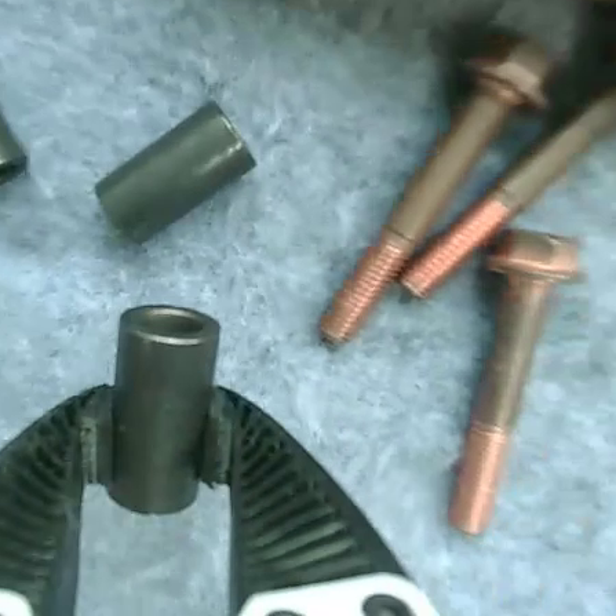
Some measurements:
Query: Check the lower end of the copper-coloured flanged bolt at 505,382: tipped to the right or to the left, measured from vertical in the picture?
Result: left
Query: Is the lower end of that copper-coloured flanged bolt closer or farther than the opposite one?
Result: farther
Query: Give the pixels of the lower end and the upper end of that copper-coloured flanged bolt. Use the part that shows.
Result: 466,532 and 543,233
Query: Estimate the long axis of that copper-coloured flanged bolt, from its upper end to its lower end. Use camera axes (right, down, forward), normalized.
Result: (-0.15, 0.95, 0.29)
